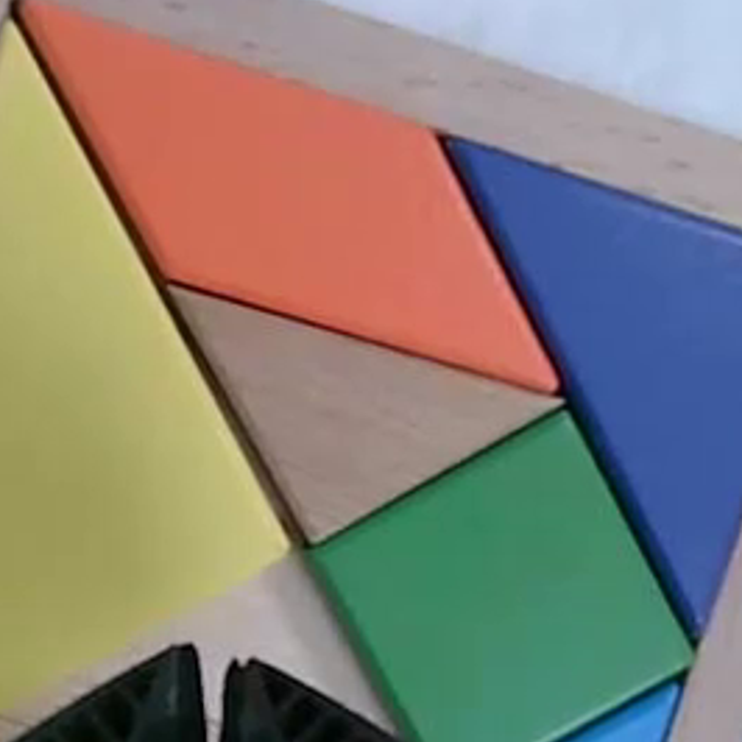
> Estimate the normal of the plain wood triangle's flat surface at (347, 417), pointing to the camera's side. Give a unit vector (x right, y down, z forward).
[0.12, -0.08, -0.99]
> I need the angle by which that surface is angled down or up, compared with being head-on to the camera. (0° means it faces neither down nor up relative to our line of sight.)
Up by 3°
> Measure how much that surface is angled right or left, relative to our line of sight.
Right by 6°
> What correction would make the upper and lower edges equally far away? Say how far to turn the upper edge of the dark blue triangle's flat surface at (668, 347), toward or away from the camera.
Turn it toward the camera by 6°
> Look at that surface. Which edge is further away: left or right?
The right edge
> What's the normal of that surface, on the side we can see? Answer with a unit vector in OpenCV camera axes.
[0.15, -0.08, -0.99]
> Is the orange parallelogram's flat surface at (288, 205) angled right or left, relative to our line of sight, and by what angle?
Right by 3°
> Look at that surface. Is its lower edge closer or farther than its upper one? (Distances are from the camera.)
Closer
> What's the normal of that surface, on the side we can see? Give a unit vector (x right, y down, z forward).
[0.12, -0.07, -0.99]
